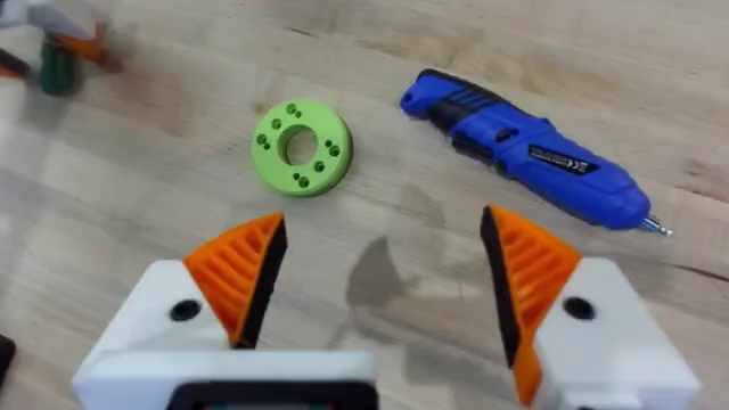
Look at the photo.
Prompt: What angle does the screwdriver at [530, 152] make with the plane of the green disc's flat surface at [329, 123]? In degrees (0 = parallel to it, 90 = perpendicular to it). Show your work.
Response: Ends: left [412, 80]; right [668, 237]
Axis, right to left (right, down, forward): [-0.77, -0.57, 0.27]
Other normal: [-0.17, -0.13, -0.98]
Result: 3 degrees

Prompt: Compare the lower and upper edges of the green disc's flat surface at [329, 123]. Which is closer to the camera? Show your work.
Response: Normal (right, down, forward): [-0.17, -0.13, -0.98]
Result: lower

